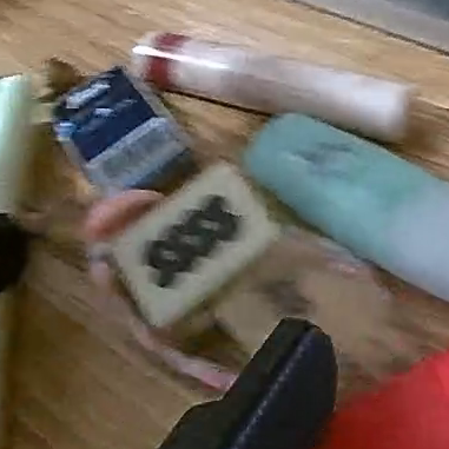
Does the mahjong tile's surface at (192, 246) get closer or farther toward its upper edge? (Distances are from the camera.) Farther.
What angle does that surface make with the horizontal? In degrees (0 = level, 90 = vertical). 7 degrees.
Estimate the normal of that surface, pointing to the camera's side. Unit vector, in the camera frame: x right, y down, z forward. (-0.36, -0.47, -0.81)
